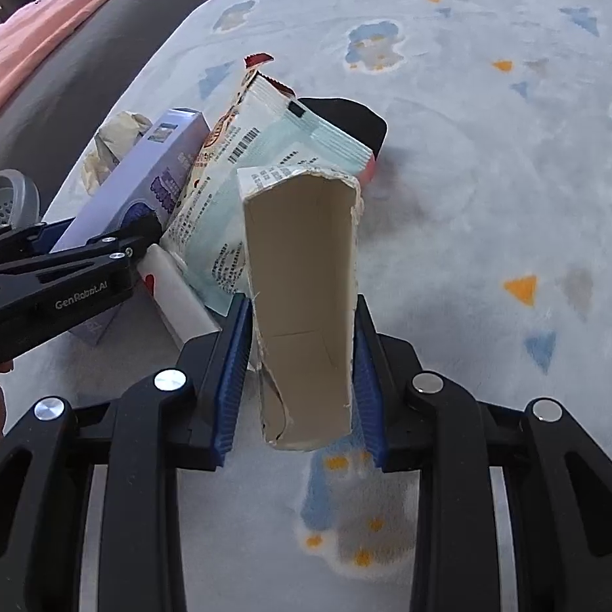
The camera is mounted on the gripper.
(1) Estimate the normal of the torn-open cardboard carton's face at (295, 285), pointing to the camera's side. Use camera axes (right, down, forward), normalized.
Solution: [0.18, 0.48, -0.86]
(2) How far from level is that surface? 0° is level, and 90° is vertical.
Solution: 60 degrees
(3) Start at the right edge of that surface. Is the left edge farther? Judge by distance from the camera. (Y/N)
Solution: N
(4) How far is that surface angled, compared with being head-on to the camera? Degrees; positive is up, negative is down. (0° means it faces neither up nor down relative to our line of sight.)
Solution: -26
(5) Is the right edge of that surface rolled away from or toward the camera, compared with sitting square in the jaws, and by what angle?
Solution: away from the camera by 9 degrees
